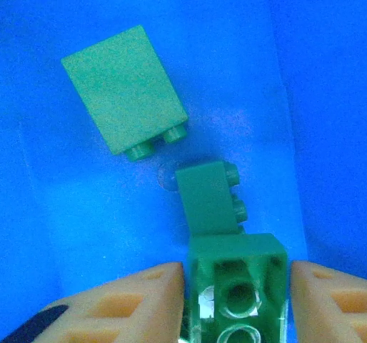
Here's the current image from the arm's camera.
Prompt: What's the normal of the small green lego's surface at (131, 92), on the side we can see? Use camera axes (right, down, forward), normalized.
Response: [-0.05, 0.08, -1.00]

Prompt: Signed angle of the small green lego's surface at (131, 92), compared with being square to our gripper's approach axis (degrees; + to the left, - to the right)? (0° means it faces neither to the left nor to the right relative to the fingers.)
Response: -8

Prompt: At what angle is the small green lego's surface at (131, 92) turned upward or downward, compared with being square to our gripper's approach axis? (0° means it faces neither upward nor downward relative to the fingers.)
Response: 20 deg up

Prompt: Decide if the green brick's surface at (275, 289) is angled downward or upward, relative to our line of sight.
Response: down

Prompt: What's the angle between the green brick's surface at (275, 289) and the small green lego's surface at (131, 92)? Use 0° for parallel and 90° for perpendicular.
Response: 2 deg

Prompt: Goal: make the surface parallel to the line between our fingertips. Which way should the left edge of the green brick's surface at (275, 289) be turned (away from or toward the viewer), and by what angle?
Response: turn it 6 deg away from the viewer

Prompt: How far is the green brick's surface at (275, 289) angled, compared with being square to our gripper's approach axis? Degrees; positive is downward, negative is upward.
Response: -20

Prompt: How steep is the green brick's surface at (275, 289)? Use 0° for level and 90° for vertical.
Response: 4 deg

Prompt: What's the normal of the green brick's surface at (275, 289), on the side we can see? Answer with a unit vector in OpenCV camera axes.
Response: [-0.08, 0.10, -0.99]

